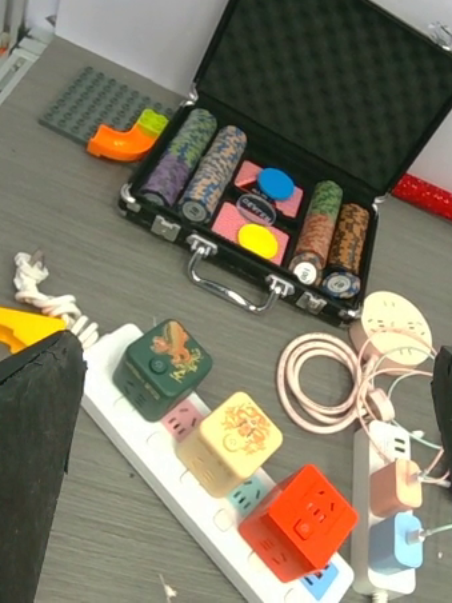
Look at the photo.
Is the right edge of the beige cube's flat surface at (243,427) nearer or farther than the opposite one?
farther

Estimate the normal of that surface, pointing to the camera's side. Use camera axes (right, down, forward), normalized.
x=0.38, y=-0.53, z=-0.76

